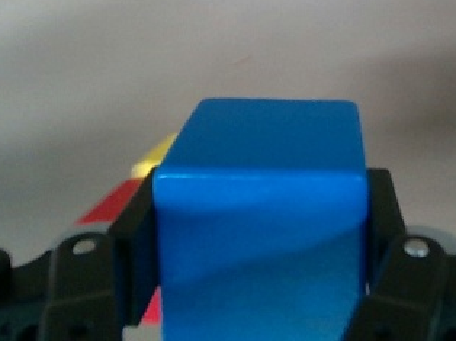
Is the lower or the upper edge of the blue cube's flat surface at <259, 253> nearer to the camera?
Upper
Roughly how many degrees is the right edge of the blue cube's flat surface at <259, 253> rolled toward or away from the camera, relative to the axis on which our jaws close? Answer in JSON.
{"direction": "toward", "degrees": 1}
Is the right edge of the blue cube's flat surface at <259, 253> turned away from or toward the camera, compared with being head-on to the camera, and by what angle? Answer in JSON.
{"direction": "toward", "degrees": 6}
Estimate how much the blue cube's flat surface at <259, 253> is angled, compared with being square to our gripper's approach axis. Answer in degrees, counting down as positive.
2
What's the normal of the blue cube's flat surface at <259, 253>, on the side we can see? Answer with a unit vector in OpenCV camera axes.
x=-0.14, y=0.44, z=-0.89
